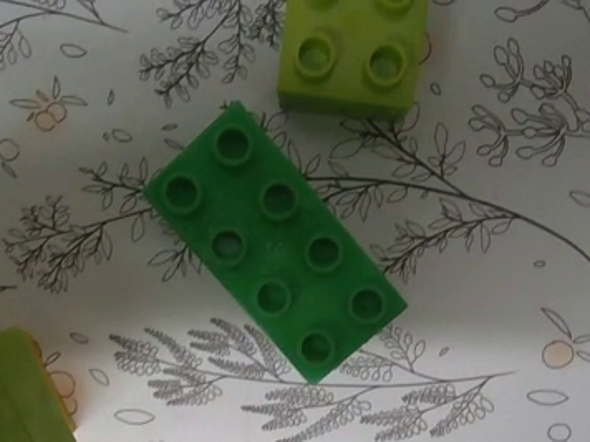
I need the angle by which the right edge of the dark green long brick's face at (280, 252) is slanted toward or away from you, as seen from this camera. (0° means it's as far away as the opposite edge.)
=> 1° toward
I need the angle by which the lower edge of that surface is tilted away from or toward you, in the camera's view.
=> 1° toward
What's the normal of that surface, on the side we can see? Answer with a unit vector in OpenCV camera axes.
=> x=0.01, y=-0.06, z=-1.00
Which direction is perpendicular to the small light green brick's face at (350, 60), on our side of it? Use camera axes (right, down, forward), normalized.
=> x=-0.02, y=-0.02, z=-1.00
